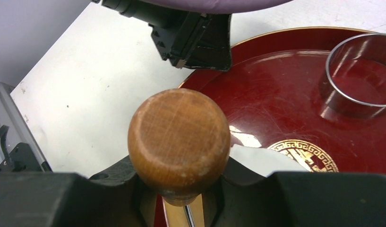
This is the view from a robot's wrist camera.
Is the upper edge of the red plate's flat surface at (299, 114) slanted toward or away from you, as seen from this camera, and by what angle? Away by 19°
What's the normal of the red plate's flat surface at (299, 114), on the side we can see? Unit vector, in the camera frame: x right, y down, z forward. x=-0.31, y=-0.32, z=-0.89
